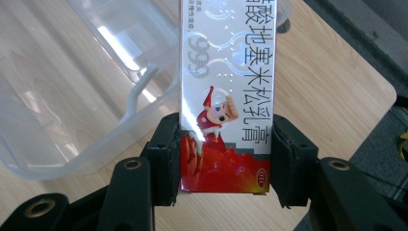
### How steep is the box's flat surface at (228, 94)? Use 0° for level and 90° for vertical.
20 degrees

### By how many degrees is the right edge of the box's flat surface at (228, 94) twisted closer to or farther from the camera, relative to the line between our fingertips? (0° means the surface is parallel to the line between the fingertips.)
0 degrees

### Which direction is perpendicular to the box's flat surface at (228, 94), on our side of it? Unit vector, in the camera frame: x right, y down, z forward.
x=0.02, y=0.05, z=-1.00

